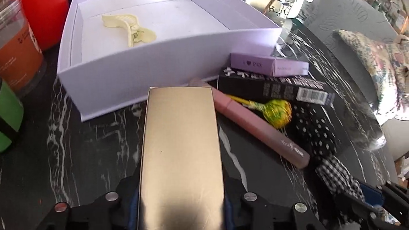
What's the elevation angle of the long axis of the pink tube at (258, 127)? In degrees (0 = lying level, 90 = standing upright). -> 0°
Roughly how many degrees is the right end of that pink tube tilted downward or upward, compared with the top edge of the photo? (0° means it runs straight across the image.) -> 36° down
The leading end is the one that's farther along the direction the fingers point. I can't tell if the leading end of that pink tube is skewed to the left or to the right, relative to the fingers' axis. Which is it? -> left
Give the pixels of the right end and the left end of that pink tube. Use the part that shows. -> (307, 165) and (206, 92)
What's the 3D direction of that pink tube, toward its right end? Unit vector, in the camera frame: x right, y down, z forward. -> (0.81, 0.56, -0.17)
